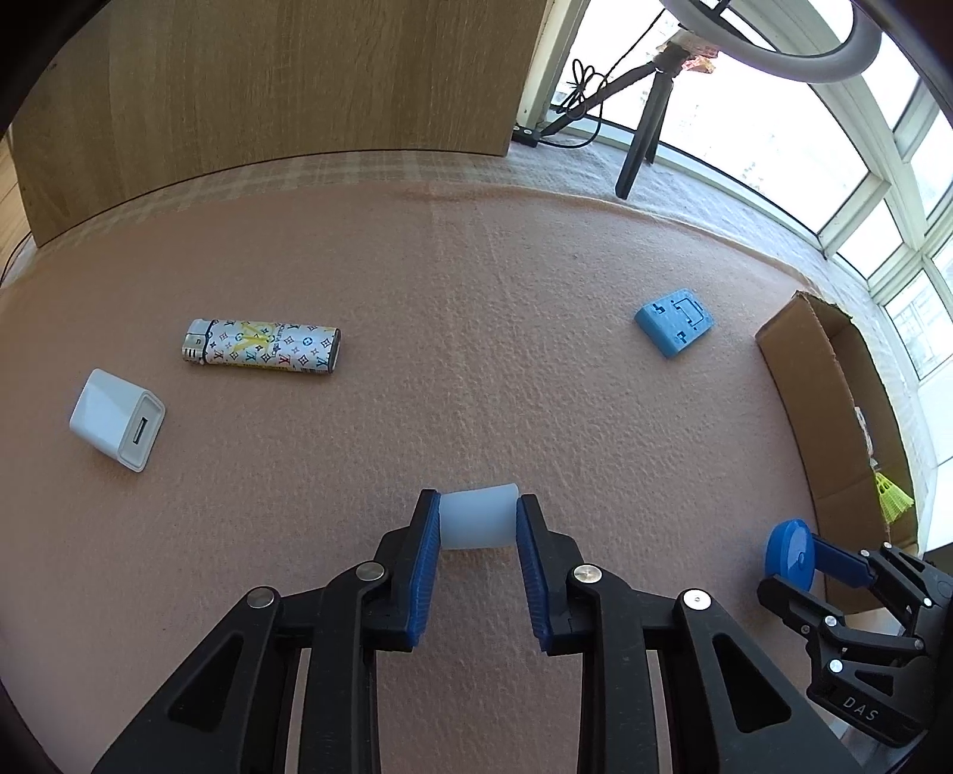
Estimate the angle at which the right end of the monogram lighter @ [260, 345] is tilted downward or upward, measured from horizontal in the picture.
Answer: 5 degrees downward
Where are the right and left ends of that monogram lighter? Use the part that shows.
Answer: [338, 353] and [182, 339]
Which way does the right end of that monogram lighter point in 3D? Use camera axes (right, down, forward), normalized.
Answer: [0.98, 0.12, 0.16]
